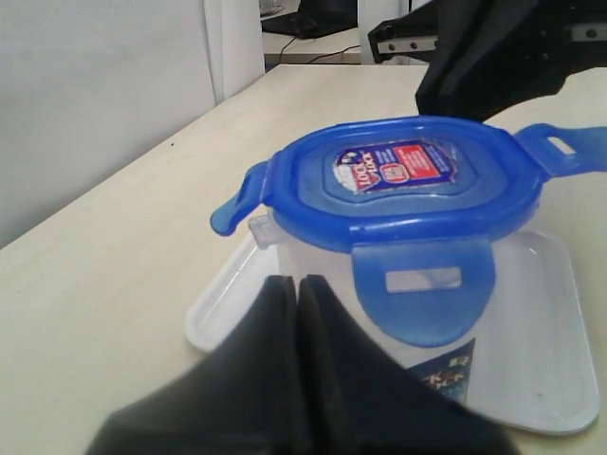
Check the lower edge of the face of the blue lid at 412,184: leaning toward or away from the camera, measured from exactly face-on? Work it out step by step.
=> Normal (right, down, forward): (-0.10, -0.82, -0.56)
Result: toward the camera
